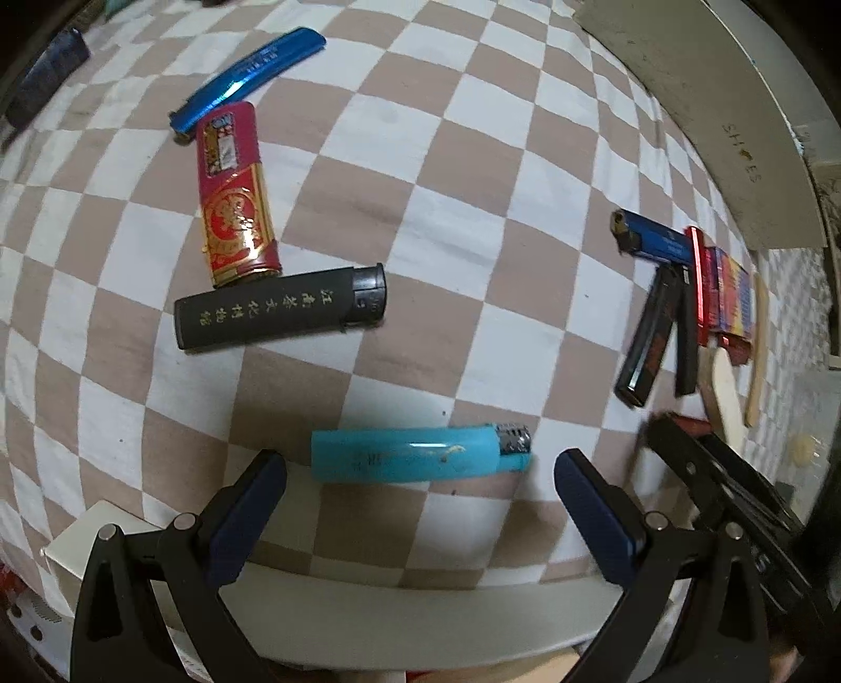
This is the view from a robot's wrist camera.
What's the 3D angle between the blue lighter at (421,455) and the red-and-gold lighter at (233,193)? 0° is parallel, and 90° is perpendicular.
73 degrees

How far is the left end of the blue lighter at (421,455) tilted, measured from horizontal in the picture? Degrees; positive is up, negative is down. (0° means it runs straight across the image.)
-2

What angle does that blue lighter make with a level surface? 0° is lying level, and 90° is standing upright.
1 degree

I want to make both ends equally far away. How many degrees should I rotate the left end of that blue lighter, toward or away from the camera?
turn it away from the camera by 14 degrees

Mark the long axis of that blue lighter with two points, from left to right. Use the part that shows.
(311,456) and (531,447)

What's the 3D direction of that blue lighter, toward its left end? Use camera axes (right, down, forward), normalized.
(-0.98, -0.03, -0.21)

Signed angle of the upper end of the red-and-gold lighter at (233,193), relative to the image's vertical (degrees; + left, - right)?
6

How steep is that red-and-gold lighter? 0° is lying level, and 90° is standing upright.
2 degrees

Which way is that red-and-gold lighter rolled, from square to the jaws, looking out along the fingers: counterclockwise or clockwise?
counterclockwise

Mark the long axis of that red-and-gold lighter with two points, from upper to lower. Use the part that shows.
(228,104) and (248,282)

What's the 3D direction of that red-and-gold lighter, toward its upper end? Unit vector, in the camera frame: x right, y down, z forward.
(-0.25, -0.96, -0.10)

